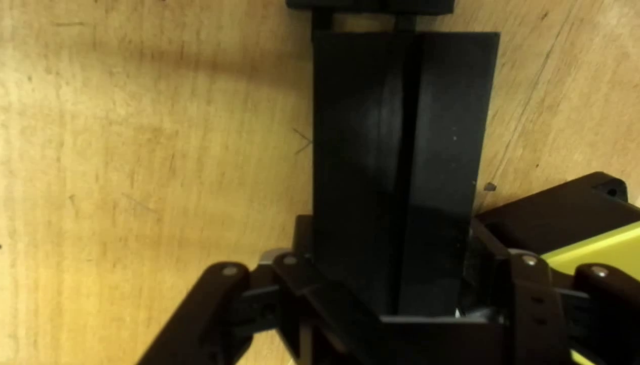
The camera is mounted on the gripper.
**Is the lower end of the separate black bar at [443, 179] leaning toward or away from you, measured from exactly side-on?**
away from me

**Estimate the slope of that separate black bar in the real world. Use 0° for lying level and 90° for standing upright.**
0°

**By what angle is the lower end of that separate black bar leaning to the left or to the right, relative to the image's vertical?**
8° to the left

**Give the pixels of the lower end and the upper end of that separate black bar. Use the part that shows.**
[424, 319] and [462, 32]

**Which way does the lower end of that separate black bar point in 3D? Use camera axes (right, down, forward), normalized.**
[-0.01, 0.94, 0.34]

